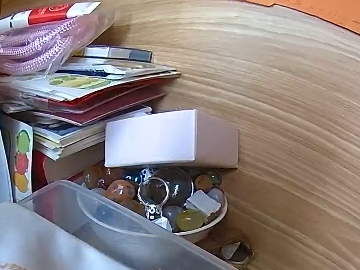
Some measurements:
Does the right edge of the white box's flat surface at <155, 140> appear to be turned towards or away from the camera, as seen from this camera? Towards
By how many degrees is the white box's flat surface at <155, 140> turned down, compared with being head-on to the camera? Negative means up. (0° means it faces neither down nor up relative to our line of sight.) -2
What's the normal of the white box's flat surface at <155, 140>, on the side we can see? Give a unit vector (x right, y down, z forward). x=-0.52, y=-0.05, z=-0.85
